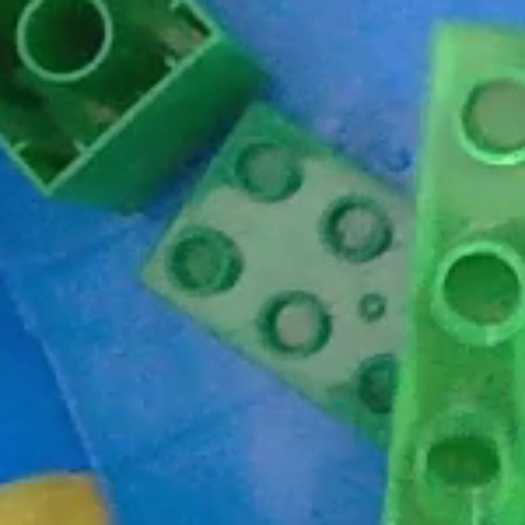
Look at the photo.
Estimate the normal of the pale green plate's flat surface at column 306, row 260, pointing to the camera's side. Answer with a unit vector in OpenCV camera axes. (-0.24, -0.02, -0.97)
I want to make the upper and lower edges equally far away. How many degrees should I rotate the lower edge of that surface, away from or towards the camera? Turn it away from the camera by 1 degree
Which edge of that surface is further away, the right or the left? Left
